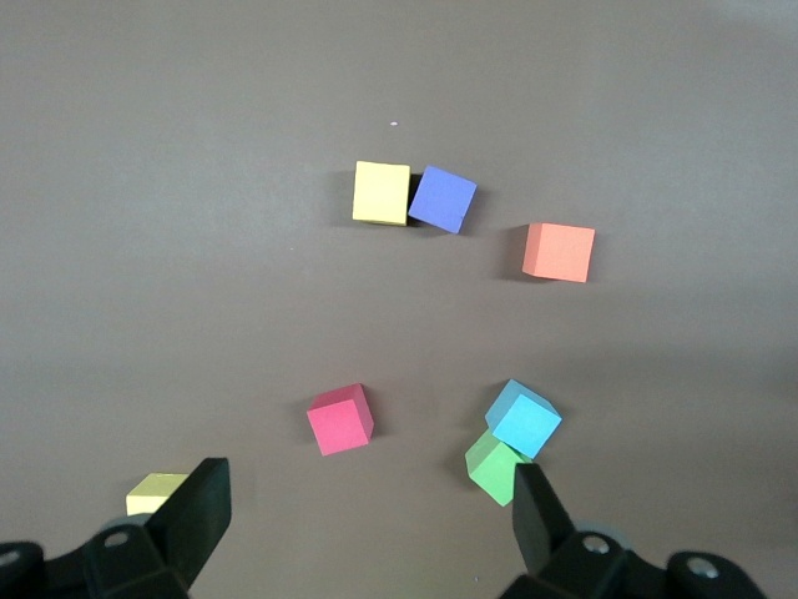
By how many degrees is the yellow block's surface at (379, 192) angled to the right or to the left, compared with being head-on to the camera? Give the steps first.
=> Normal (right, down, forward): (-0.04, 0.13, -0.99)
Result: 4 deg left
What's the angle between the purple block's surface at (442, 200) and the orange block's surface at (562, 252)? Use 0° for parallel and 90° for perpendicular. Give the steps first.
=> Normal (right, down, forward): (-0.03, 0.13, -0.99)
Other normal: (-0.04, 0.12, -0.99)
Result: 1 deg
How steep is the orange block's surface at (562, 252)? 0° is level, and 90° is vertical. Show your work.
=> Normal (right, down, forward): (-0.04, 0.12, -0.99)
Up: (-0.04, 0.13, -0.99)
Result: 1 deg
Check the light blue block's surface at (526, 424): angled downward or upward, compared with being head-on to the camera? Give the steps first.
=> Normal (right, down, forward): (-0.04, 0.12, -0.99)
Result: down
